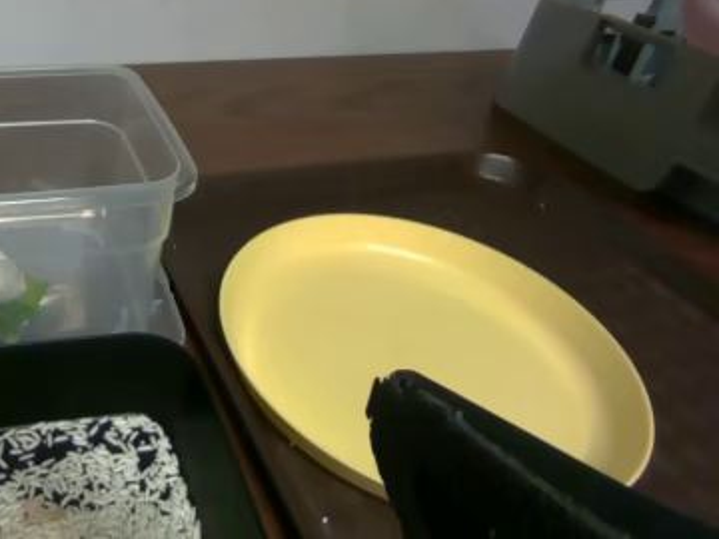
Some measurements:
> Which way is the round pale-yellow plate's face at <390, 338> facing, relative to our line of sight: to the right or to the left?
right
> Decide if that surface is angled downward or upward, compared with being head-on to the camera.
up
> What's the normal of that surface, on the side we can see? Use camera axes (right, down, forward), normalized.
[0.27, -0.76, -0.60]
